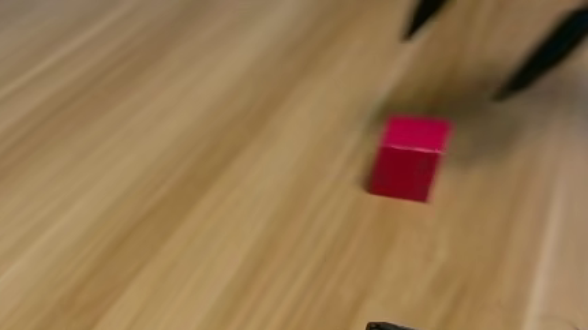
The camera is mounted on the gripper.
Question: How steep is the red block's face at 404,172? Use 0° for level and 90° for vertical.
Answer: 88°

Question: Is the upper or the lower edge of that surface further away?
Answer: The lower edge

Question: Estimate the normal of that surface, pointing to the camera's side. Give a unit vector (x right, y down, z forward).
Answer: (-0.31, 0.54, -0.79)

